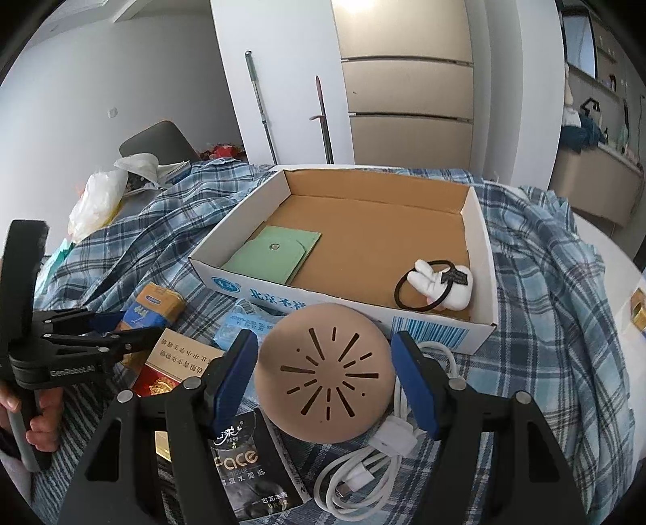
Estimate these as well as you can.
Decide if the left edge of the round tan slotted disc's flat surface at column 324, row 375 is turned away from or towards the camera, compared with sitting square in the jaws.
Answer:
Towards.
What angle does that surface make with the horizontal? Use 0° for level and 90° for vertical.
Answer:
26°.
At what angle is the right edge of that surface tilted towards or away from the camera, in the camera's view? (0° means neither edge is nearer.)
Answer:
Away by 14°.
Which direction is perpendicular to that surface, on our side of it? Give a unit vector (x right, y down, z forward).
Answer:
(0.24, -0.51, -0.83)
